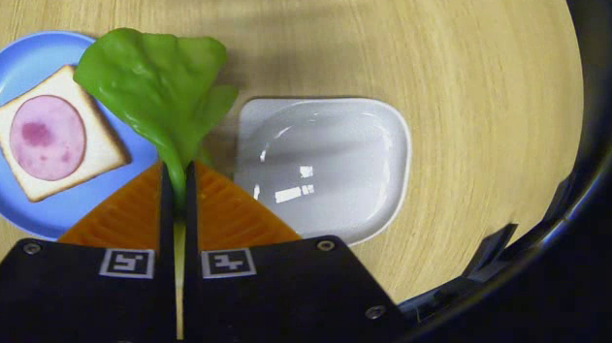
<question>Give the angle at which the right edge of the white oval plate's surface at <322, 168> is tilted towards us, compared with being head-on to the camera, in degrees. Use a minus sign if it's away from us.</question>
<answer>-12</answer>
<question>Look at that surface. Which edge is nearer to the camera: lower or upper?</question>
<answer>Upper</answer>
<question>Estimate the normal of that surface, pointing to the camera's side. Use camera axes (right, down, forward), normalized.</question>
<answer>(0.16, 0.19, -0.97)</answer>
